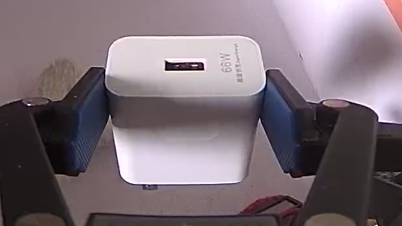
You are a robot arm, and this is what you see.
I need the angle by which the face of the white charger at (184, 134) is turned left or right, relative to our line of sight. 2° left.
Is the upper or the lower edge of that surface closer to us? Upper.
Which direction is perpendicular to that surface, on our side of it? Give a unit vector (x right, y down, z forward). [0.00, 0.67, -0.74]
